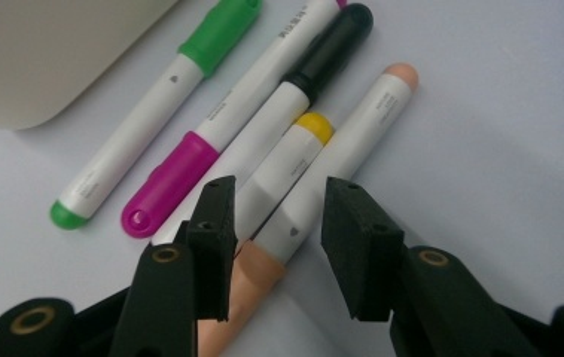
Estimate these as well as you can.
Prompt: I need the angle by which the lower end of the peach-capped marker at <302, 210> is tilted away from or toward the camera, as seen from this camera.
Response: toward by 11 degrees

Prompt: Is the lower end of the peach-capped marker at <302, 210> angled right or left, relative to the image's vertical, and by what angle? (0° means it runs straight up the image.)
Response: left by 35 degrees

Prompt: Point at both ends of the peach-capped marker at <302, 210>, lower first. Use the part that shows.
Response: <199, 355> and <406, 63>

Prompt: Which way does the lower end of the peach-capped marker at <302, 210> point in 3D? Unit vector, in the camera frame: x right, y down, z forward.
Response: [-0.58, 0.80, -0.19]

